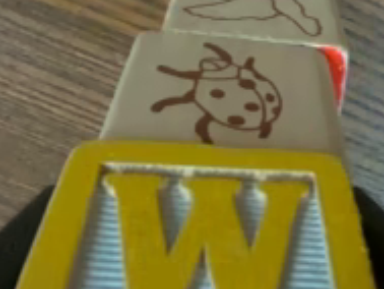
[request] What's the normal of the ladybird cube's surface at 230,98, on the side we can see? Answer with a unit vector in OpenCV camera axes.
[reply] [0.02, -0.77, -0.64]
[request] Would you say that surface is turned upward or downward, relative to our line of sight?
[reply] Up.
